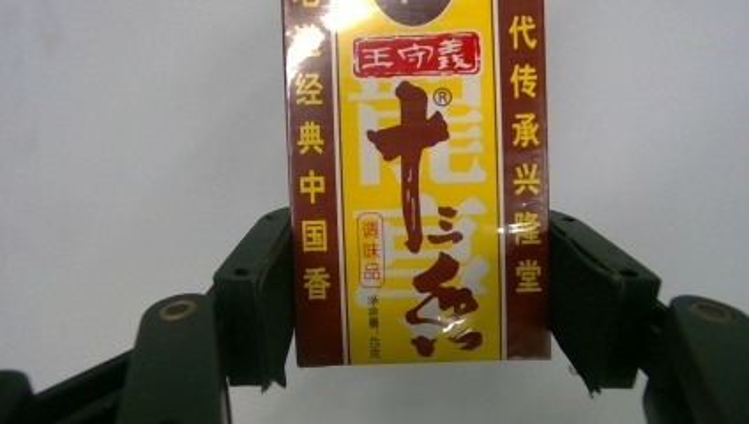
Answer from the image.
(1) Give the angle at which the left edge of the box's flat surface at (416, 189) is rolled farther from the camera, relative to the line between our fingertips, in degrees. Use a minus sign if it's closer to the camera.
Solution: 1
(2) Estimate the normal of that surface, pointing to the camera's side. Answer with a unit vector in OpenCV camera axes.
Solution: [-0.03, 0.05, -1.00]
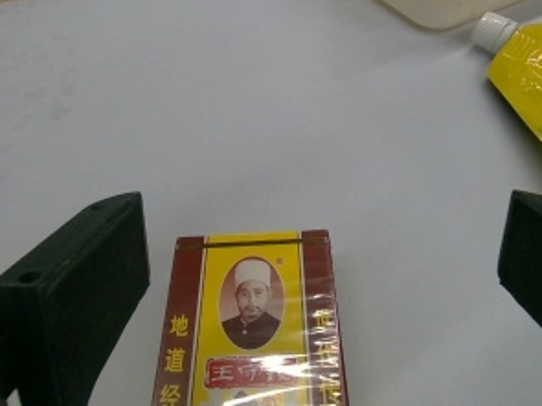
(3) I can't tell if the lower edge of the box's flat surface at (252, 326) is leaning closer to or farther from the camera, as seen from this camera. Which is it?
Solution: Closer.
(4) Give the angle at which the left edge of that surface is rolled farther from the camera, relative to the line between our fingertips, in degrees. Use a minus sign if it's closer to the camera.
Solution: 3
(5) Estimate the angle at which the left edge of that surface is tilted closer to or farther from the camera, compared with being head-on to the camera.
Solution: 6 degrees farther.
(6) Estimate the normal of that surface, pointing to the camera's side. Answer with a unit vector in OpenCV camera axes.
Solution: [-0.06, -0.60, -0.80]
